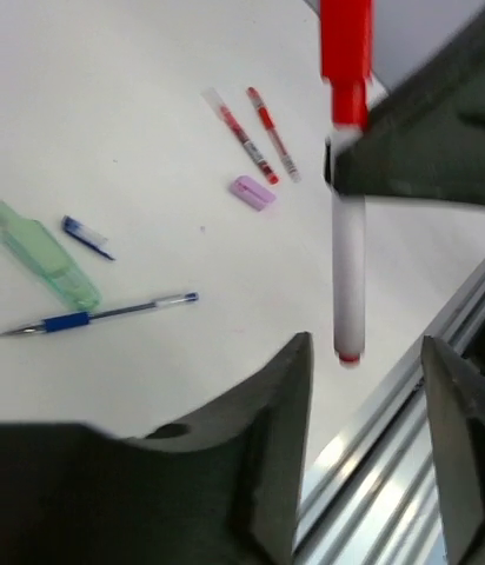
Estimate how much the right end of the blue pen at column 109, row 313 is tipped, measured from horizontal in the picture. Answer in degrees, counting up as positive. 11
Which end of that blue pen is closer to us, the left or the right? Left
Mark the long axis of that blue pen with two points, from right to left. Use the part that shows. column 198, row 295 and column 0, row 335
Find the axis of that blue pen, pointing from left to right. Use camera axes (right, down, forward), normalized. (0.86, -0.18, 0.48)
